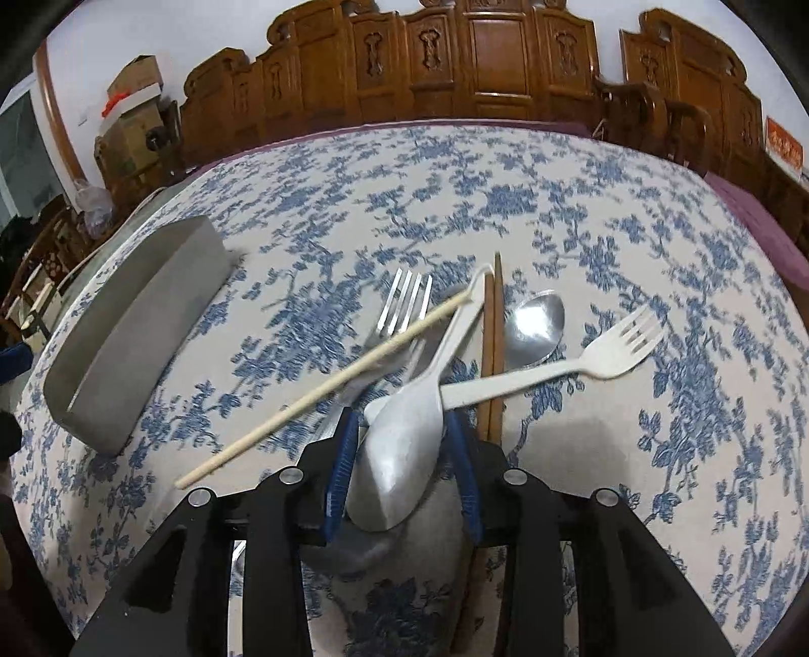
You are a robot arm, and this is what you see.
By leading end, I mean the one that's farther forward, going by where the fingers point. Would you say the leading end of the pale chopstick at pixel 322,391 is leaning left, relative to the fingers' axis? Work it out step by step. Ends: right 471,293; left 177,488
Axis, left to right (right, down, forward): x=0.81, y=-0.53, z=0.24
Fingers: x=-0.01, y=-0.22, z=0.98
Result: No
